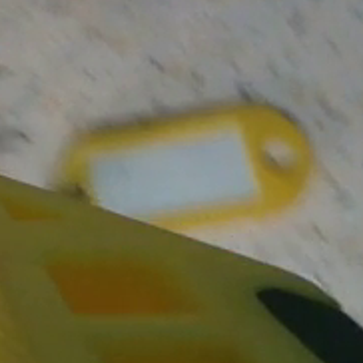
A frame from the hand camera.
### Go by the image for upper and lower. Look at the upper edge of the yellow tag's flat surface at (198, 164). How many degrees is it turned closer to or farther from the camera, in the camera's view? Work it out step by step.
Normal (right, down, forward): (0.13, 0.33, -0.93)
Result: closer by 19°

